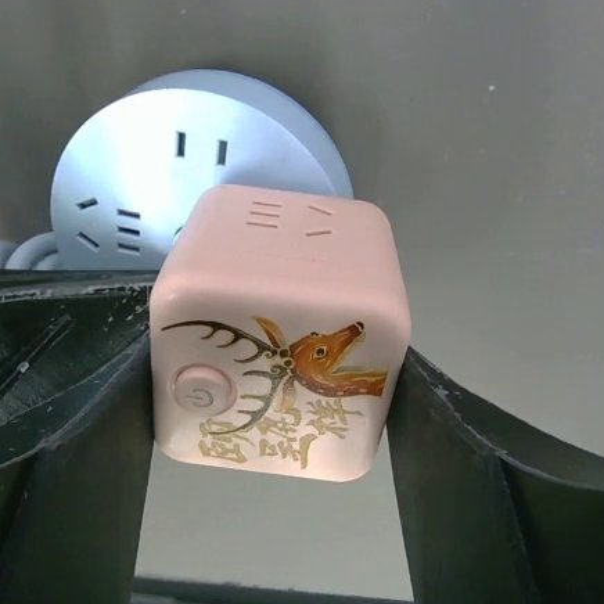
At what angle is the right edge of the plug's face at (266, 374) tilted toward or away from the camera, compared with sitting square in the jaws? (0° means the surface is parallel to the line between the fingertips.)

Toward the camera by 3°.

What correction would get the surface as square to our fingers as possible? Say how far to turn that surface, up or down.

Turn it down by 25°.

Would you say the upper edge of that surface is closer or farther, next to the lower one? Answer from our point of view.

Closer.

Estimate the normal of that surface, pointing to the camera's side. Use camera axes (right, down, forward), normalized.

(-0.02, 0.46, -0.89)

